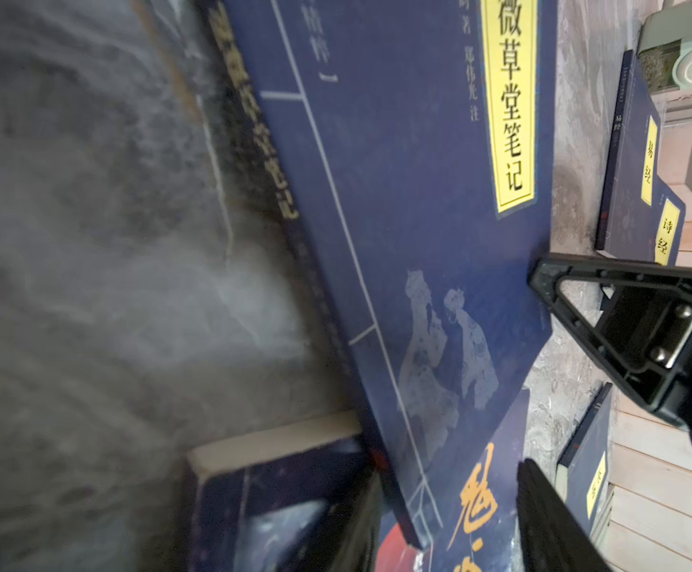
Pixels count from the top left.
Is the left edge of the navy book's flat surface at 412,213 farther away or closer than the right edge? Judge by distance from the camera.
closer
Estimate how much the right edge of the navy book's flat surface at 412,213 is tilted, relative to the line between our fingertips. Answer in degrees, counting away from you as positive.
52
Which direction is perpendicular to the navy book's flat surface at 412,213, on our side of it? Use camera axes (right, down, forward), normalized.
(0.56, 0.08, -0.83)
